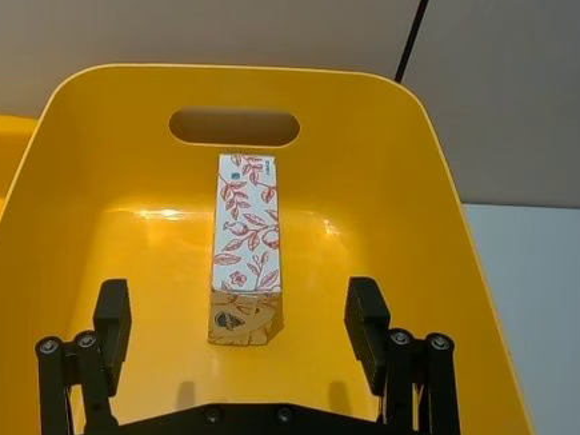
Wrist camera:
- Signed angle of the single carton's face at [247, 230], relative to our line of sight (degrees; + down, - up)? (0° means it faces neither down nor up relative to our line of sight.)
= -37
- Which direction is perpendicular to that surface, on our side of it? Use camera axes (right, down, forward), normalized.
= x=0.12, y=-0.62, z=-0.78
